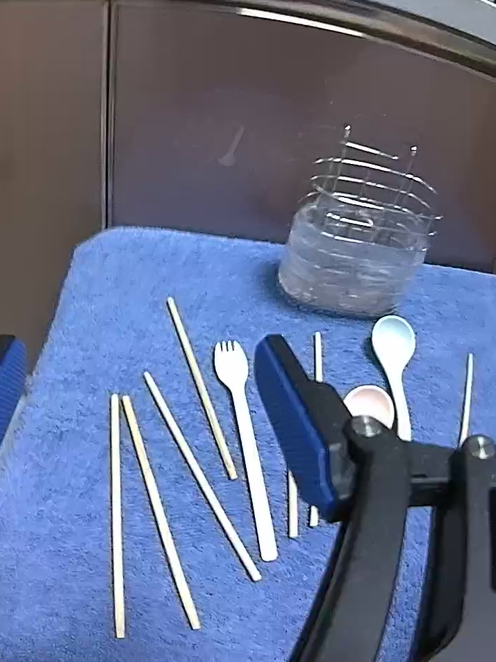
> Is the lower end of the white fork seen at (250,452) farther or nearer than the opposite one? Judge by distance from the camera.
Nearer
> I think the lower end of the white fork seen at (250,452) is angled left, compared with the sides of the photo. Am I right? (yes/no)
No
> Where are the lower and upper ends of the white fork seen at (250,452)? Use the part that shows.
(270,561) and (226,340)
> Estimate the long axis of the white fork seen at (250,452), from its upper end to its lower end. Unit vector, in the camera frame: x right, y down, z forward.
(0.23, 0.78, -0.58)
